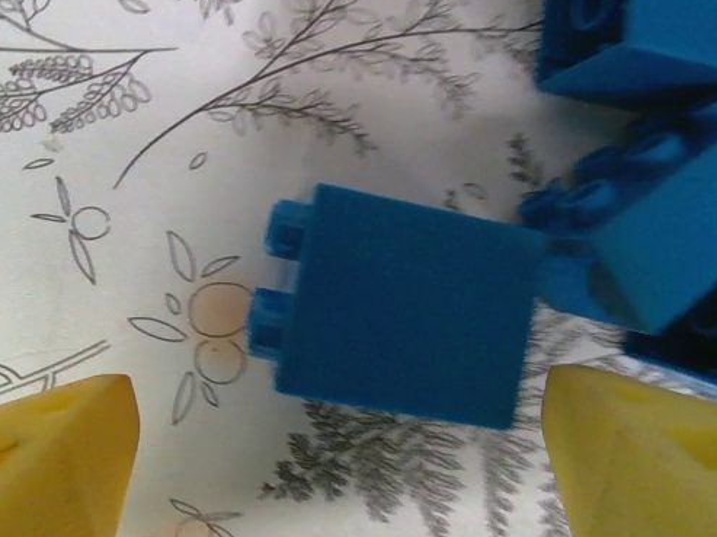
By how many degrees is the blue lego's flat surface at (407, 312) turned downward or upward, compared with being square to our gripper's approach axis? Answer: 31 deg upward.
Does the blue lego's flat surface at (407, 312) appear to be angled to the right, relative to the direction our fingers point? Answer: Yes.
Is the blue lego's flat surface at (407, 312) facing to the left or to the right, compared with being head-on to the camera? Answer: To the right.
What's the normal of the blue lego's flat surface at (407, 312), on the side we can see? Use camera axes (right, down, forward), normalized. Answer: x=0.16, y=0.05, z=-0.99
